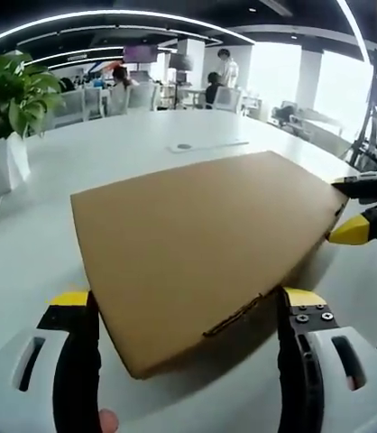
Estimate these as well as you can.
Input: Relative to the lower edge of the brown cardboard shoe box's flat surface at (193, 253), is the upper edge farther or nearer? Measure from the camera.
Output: Farther
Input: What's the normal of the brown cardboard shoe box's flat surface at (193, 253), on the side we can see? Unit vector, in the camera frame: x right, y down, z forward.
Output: x=0.07, y=-0.75, z=-0.66
